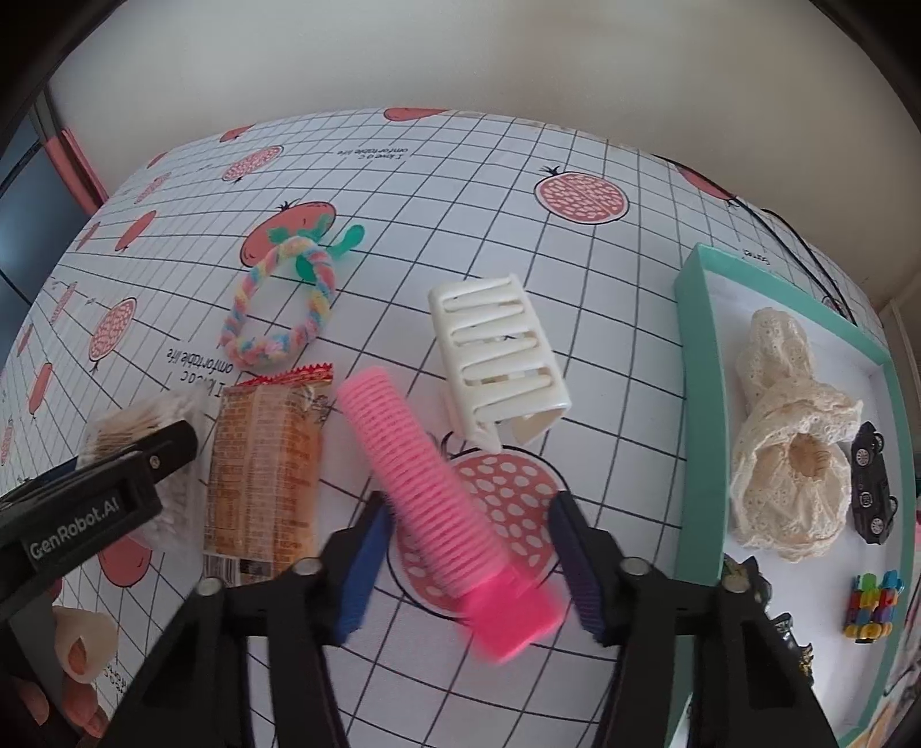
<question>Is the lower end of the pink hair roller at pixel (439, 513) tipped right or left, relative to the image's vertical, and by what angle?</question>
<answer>right by 32°</answer>
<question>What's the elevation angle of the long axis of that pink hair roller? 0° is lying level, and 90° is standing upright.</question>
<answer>4°</answer>
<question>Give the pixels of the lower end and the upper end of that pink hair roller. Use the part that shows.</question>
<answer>(530, 646) and (357, 372)</answer>
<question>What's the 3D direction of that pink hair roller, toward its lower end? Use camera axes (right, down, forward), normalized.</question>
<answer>(0.53, 0.77, -0.35)</answer>
